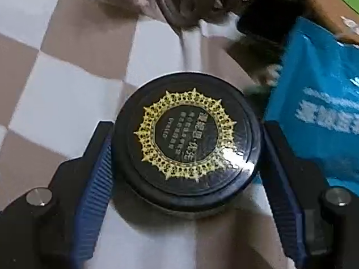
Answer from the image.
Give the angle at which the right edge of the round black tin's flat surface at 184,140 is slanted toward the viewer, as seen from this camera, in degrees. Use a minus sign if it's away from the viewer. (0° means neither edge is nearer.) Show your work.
Normal (right, down, forward): (0.00, -0.36, -0.93)
Result: -1
